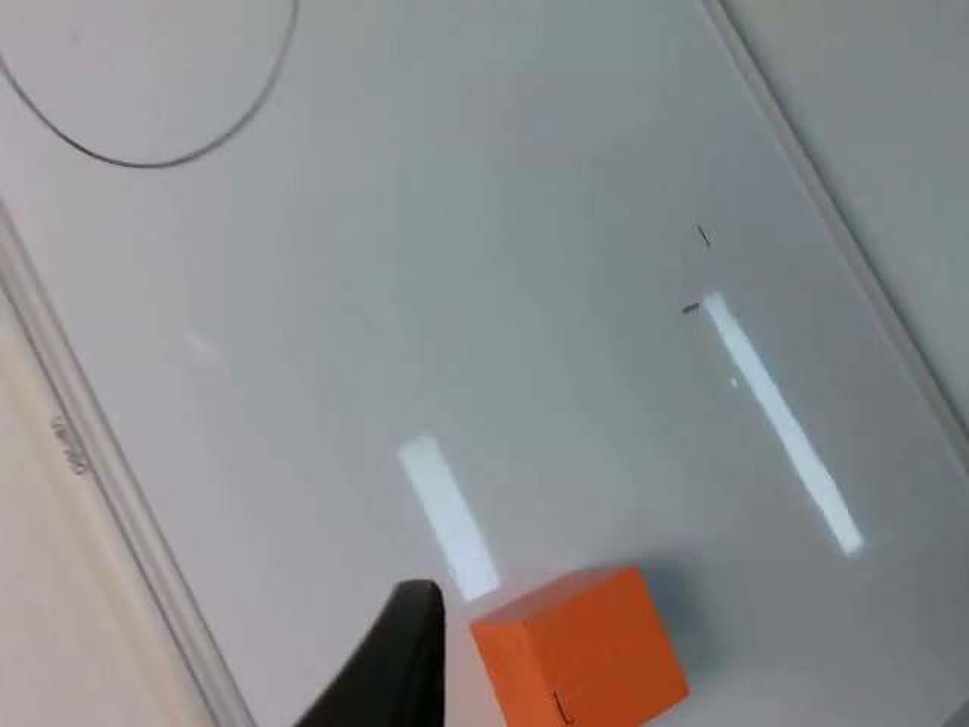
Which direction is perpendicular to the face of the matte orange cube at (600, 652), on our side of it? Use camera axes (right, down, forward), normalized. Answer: x=0.35, y=-0.34, z=-0.87
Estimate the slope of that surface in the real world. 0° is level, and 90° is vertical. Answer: 2°
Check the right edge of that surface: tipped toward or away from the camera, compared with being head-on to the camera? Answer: Away
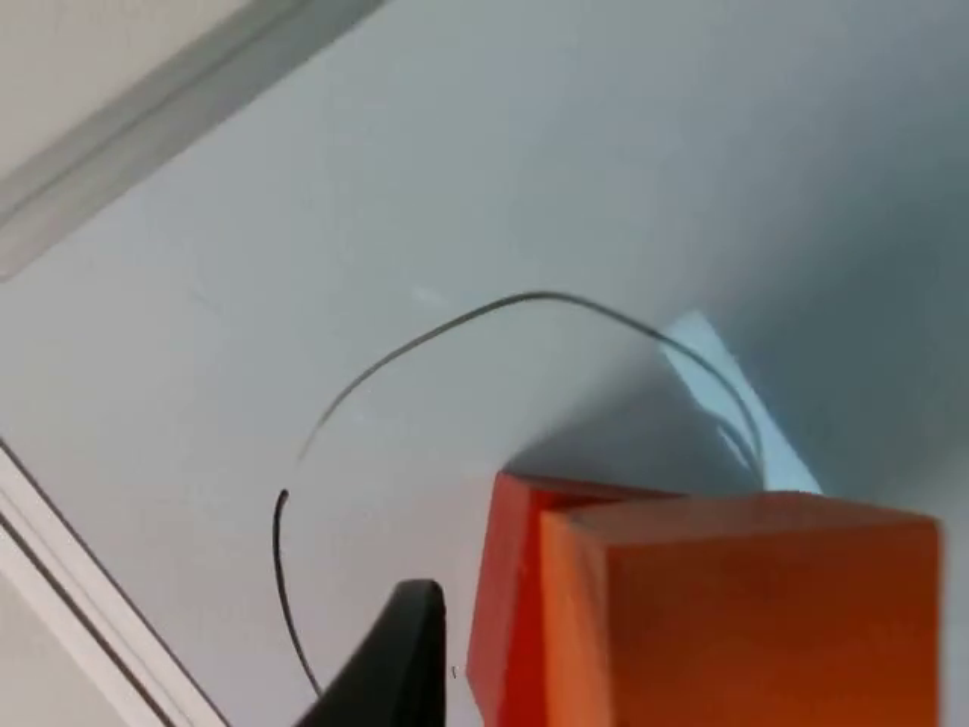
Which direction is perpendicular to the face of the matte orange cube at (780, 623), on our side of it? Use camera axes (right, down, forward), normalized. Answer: x=0.14, y=-0.01, z=-0.99
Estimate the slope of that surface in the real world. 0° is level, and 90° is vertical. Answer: 1°
